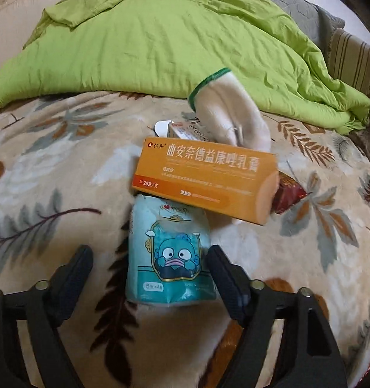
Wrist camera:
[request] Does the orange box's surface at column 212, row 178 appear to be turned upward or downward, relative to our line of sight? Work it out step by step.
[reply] Normal (right, down, forward): (-0.34, -0.26, -0.90)
Result: Up.
